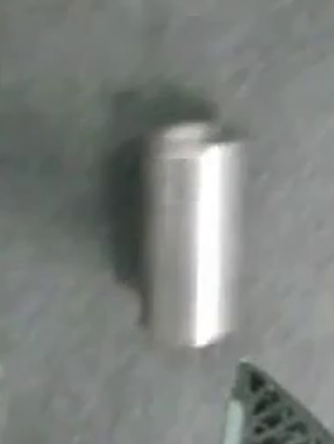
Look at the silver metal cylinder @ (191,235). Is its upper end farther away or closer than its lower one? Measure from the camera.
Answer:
Closer.
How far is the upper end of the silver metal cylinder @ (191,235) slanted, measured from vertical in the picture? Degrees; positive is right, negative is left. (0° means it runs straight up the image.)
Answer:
1
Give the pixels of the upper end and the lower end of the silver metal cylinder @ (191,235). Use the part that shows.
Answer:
(194,121) and (189,347)
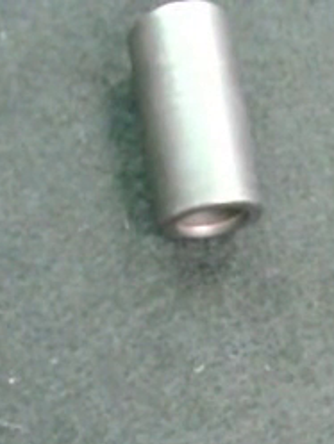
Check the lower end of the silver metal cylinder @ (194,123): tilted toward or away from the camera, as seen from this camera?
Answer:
Toward.
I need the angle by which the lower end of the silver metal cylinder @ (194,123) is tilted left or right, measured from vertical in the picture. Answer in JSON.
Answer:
{"direction": "right", "degrees": 10}
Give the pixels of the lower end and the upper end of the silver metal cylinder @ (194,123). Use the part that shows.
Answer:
(214,235) and (172,1)
